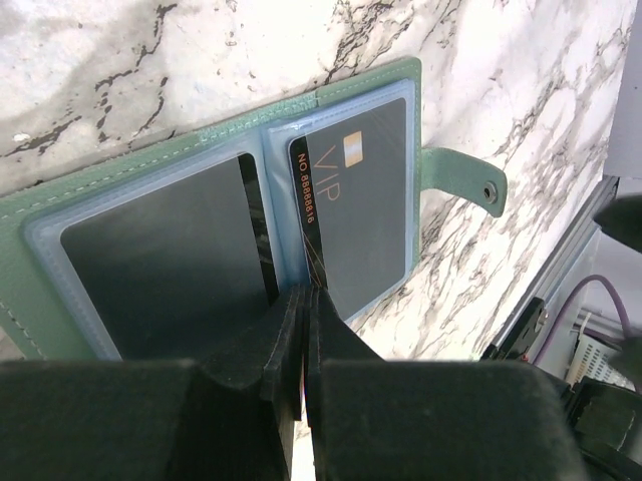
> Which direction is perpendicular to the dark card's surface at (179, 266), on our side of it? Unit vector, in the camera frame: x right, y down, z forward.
[0.69, 0.27, -0.67]
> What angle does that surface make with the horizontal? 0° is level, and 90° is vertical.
3°
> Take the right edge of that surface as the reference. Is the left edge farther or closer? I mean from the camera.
Closer
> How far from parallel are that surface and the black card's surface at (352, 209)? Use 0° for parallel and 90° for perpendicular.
4°
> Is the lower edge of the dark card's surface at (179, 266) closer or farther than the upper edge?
Farther
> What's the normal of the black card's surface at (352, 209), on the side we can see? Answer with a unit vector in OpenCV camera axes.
[0.66, 0.33, -0.68]
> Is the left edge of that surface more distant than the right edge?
Nope
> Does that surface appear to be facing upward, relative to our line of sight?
Nope
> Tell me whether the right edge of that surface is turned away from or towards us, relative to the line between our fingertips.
Away
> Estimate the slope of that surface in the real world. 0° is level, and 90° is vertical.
2°
